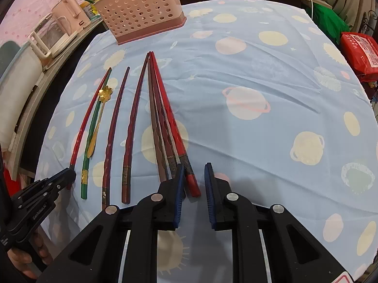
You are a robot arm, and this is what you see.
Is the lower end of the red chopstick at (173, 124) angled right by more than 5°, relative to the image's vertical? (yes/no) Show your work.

Ends: lower (198, 197); upper (151, 51)
Result: yes

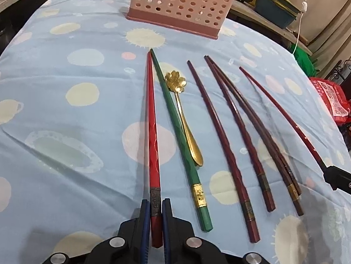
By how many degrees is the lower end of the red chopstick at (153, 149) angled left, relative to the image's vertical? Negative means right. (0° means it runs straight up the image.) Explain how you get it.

Ends: lower (158, 247); upper (148, 51)
Result: -3

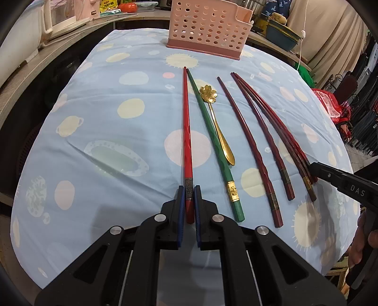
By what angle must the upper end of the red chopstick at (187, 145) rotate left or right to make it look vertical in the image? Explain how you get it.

Ends: upper (184, 67); lower (190, 224)
Result: turn it right by 2°

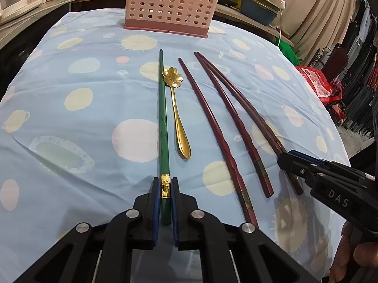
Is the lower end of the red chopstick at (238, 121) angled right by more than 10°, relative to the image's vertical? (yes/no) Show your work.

Ends: lower (270, 196); upper (194, 52)
Result: yes

